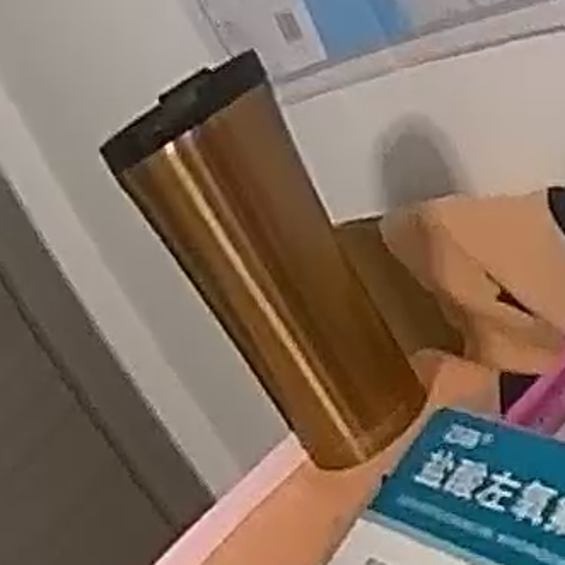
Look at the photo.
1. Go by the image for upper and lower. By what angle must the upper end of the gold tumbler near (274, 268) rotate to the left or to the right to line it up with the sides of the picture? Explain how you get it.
Ends: upper (176, 86); lower (380, 449)
Result: Turn it right by 29 degrees
